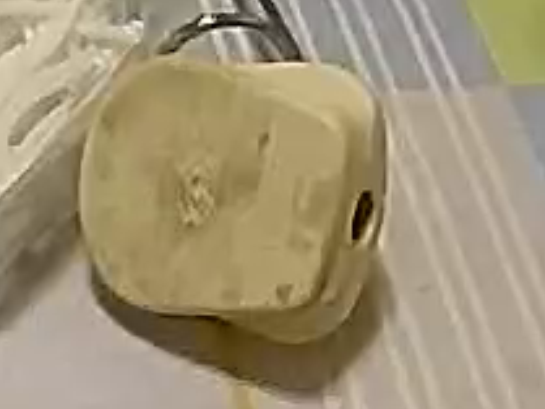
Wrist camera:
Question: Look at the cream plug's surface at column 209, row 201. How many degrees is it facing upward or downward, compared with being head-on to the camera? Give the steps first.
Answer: Normal (right, down, forward): x=-0.38, y=-0.02, z=-0.93
Result: Upward by 1 degree

